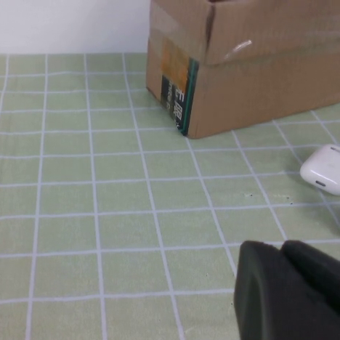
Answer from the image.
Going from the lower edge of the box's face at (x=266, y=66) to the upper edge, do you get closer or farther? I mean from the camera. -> closer
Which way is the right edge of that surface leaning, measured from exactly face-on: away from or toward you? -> away from me
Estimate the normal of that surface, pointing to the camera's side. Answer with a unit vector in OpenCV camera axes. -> (0.47, 0.61, -0.64)
